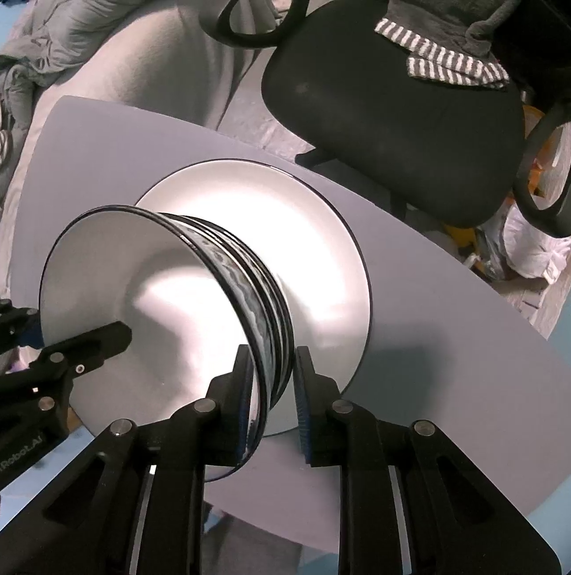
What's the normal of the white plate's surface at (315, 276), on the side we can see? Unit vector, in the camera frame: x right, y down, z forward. x=-0.13, y=0.07, z=-0.99
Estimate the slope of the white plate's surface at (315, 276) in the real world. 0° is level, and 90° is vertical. 7 degrees
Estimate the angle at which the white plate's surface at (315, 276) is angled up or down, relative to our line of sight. down by 2 degrees
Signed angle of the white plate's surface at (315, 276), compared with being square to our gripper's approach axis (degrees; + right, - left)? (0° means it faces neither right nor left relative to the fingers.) -11
